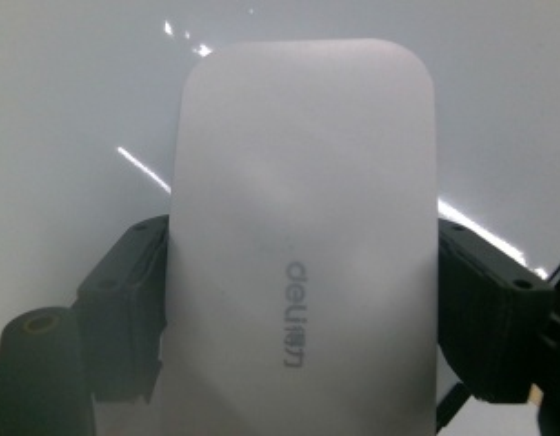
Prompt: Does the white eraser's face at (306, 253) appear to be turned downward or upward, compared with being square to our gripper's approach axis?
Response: Up.

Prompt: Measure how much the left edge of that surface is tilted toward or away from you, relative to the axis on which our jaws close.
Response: Away by 5°.

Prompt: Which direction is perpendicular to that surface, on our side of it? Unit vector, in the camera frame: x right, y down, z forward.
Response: (-0.02, -0.11, -0.99)

